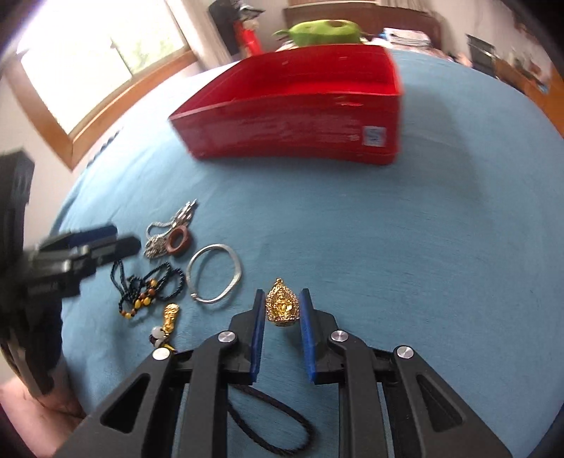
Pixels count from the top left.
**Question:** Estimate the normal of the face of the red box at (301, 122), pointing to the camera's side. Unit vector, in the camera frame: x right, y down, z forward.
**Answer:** x=-0.33, y=0.83, z=-0.46

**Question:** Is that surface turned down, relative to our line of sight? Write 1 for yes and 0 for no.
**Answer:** 1

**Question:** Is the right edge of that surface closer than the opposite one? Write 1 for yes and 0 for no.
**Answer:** 1

